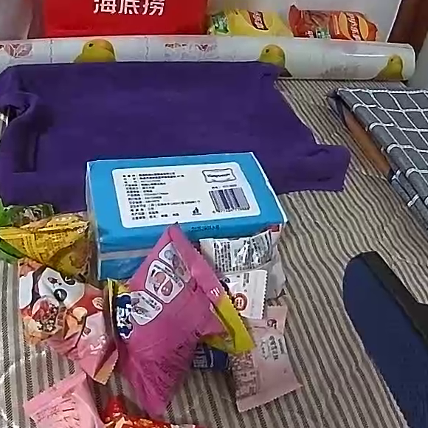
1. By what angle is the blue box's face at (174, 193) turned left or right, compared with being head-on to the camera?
11 degrees right
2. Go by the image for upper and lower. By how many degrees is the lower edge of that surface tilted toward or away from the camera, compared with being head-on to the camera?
43 degrees toward
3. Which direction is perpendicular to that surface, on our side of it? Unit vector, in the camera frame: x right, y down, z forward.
x=0.20, y=-0.65, z=-0.73
